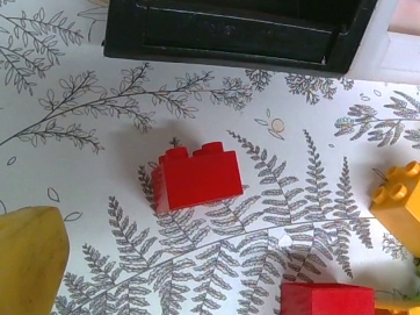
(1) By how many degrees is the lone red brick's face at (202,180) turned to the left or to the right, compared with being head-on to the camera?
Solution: Right by 13 degrees
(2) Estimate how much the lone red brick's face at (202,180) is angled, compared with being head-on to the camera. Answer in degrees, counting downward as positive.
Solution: -7
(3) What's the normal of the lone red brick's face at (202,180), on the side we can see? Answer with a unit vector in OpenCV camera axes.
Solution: (0.23, -0.16, -0.96)
